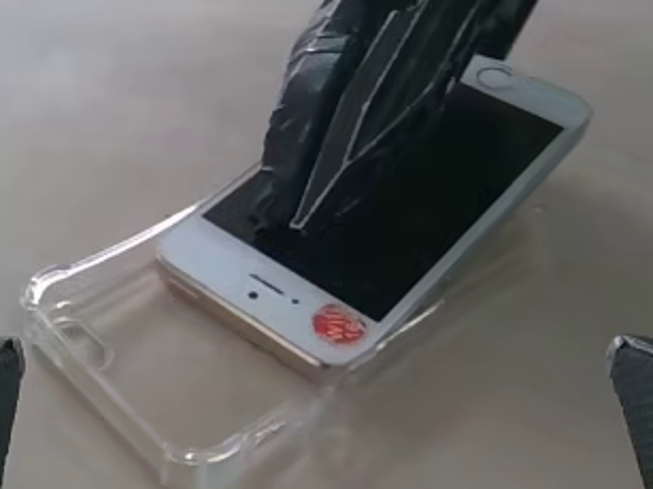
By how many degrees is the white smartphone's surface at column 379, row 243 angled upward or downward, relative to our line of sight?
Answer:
Up by 40°.
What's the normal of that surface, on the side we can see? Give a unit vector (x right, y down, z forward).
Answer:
(0.07, -0.64, -0.77)
